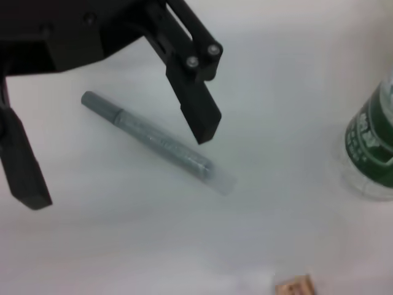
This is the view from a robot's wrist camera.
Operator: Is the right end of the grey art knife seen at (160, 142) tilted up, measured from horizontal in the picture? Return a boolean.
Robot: false
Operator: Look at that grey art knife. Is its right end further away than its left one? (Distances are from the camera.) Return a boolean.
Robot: false
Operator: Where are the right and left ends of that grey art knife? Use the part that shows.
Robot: (232, 188) and (84, 93)
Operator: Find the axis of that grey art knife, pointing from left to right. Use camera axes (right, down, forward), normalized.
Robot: [0.83, 0.52, -0.21]
